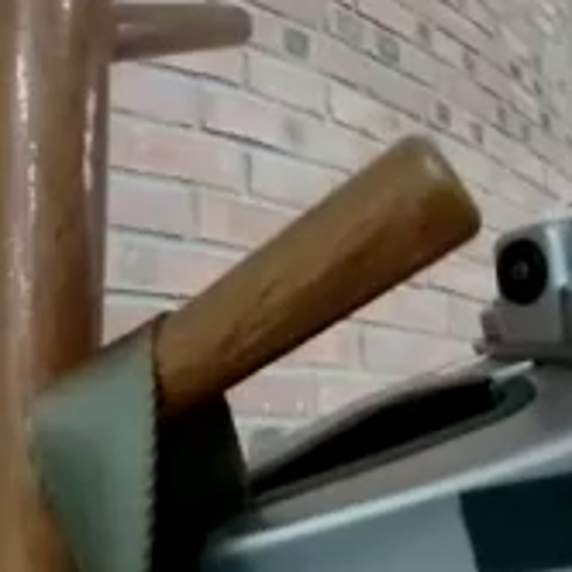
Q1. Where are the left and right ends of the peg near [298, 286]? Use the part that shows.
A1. [151, 388] and [459, 176]

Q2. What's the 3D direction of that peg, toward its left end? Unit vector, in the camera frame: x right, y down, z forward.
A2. [-0.80, 0.56, 0.24]

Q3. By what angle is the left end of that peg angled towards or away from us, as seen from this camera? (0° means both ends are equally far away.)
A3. Away from us by 14°

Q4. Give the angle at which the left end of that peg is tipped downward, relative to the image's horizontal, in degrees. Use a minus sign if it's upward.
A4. 34

